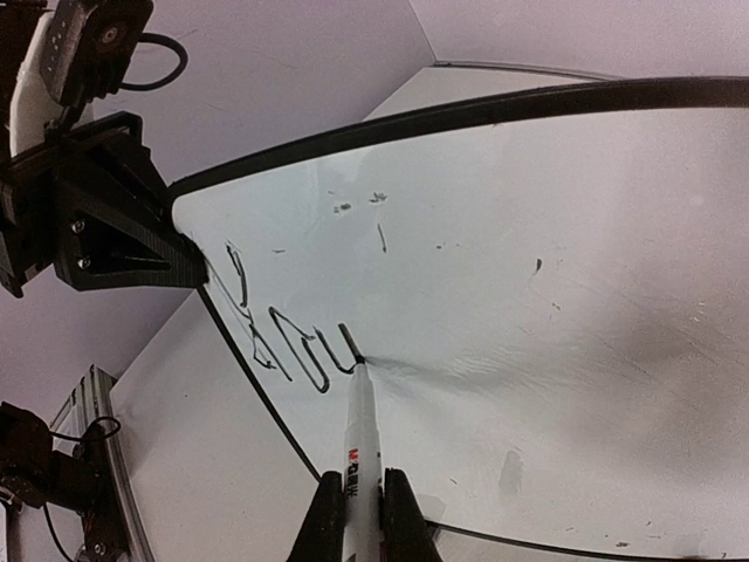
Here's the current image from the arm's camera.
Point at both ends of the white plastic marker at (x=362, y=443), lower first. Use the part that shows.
(x=364, y=561) and (x=360, y=326)
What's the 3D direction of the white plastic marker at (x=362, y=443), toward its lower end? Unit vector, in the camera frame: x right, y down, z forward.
x=0.04, y=0.39, z=-0.92
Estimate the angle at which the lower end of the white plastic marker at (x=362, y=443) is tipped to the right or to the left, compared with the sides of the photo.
right by 1°
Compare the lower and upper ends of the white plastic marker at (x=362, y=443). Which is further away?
upper
